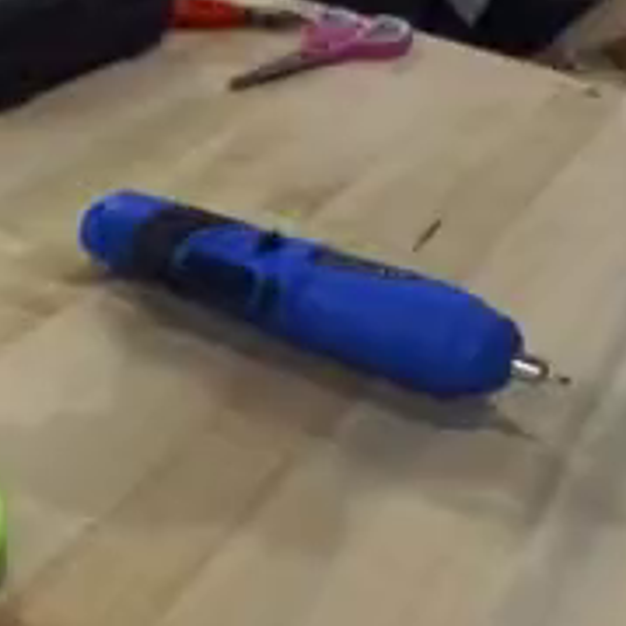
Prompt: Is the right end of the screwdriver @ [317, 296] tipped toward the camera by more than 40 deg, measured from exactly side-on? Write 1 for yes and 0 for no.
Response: 0

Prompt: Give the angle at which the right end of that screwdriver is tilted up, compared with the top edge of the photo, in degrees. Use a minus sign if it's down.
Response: -20

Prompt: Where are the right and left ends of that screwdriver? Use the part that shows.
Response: [552, 380] and [85, 214]

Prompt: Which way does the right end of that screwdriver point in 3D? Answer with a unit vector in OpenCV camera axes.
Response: x=0.89, y=0.33, z=-0.33

